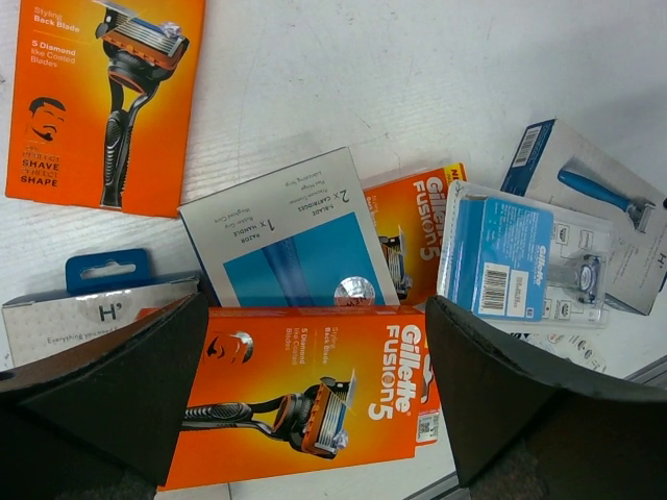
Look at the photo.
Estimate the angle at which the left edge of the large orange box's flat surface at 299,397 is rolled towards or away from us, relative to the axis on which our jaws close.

Towards us by 19°

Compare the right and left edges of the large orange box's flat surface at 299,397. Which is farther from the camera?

The right edge

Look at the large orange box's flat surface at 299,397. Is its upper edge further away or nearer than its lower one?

Nearer

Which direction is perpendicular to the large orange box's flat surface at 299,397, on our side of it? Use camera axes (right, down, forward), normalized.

(0.31, 0.10, -0.94)

